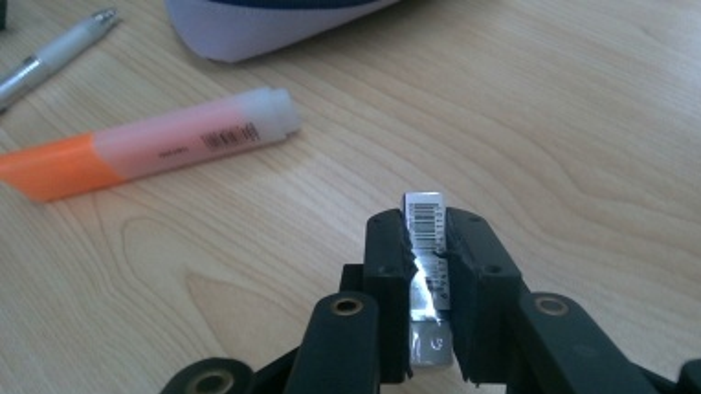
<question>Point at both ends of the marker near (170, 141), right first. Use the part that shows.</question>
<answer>(296, 107) and (4, 185)</answer>
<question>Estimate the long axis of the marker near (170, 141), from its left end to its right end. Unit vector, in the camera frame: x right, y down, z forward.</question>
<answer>(0.96, -0.27, -0.01)</answer>
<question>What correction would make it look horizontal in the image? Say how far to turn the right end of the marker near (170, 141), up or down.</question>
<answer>Turn it 15° down</answer>
